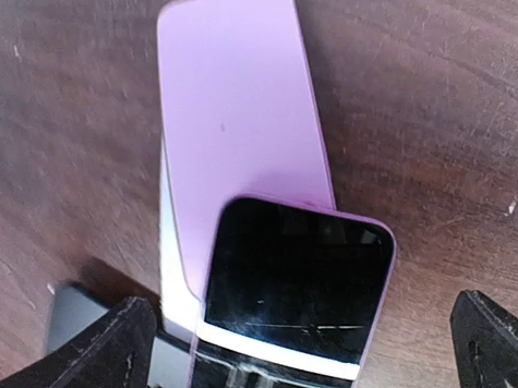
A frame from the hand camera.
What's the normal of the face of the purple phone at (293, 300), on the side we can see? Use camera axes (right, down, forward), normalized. (-0.16, -0.01, -0.99)
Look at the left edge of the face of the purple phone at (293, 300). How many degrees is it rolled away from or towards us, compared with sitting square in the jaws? away by 3 deg
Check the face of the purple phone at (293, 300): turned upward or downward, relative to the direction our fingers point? up
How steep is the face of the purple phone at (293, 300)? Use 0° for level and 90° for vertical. 1 deg
